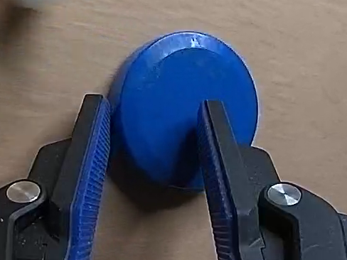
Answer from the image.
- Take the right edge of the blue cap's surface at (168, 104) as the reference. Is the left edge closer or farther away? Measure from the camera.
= Closer.
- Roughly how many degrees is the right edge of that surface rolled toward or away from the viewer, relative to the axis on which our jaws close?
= Away from the viewer by 15°.
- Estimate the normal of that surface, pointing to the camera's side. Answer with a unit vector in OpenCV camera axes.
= [0.32, 0.03, -0.95]
